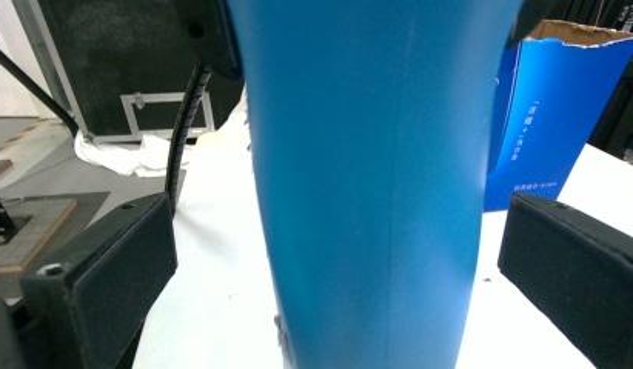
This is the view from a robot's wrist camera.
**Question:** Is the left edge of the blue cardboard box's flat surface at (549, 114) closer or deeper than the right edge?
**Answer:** closer

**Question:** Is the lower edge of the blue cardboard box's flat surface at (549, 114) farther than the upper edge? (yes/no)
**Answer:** yes

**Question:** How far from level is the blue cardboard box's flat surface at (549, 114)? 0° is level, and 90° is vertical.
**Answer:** 88 degrees

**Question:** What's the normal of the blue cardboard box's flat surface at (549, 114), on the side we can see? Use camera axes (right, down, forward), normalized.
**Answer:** (0.17, 0.55, -0.82)

